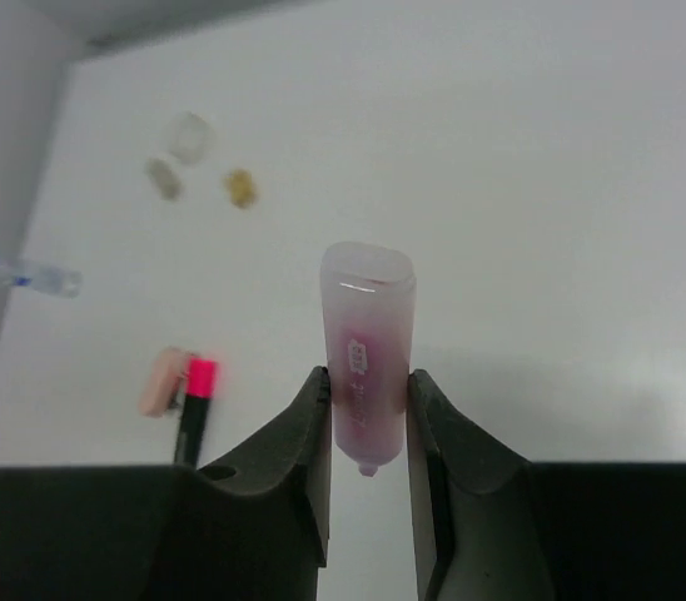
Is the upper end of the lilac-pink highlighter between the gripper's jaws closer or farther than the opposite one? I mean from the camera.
Closer.
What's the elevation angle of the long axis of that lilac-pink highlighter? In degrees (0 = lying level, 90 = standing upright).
42°.
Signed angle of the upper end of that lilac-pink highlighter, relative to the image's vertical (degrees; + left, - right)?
2
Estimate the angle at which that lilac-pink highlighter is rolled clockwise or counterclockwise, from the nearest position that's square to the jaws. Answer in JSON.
{"direction": "counterclockwise", "degrees": 1}
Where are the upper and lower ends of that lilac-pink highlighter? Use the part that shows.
x=364, y=241 and x=372, y=476
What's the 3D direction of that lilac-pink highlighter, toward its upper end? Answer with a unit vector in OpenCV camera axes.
x=-0.06, y=-0.83, z=-0.56
